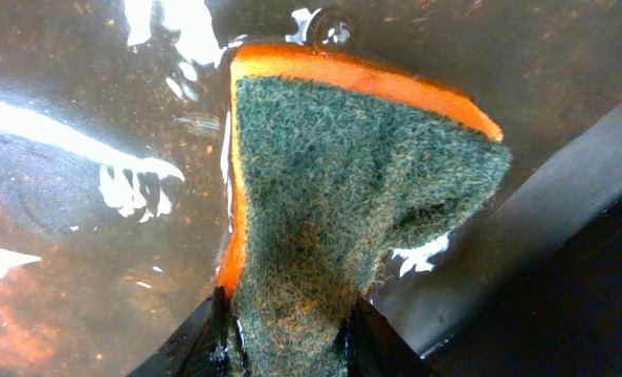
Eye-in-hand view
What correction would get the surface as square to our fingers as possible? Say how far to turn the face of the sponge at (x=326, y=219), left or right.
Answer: turn it right by 3 degrees
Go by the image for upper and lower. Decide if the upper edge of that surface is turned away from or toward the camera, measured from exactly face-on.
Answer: toward
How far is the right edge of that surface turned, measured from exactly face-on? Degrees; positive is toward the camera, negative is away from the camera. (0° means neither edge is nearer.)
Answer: -3
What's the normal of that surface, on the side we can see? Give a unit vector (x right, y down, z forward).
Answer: x=0.01, y=0.16, z=-0.99
